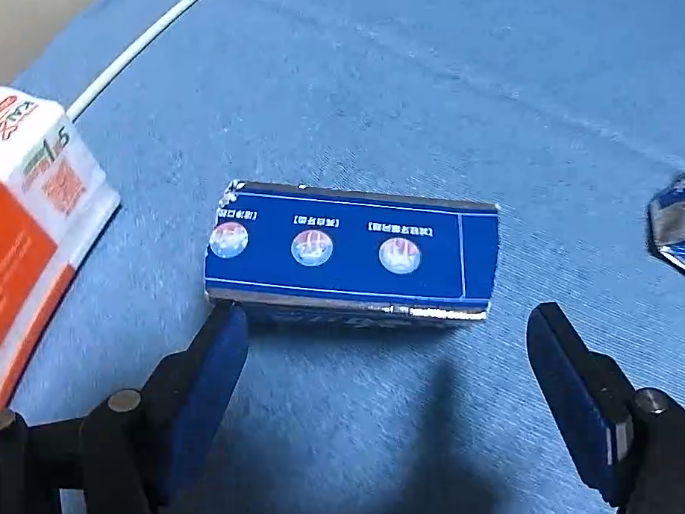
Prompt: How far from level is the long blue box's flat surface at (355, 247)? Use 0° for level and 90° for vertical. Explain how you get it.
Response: Normal (right, down, forward): [-0.01, -0.42, -0.91]
Up: [-0.08, -0.50, -0.86]
Result: 6°

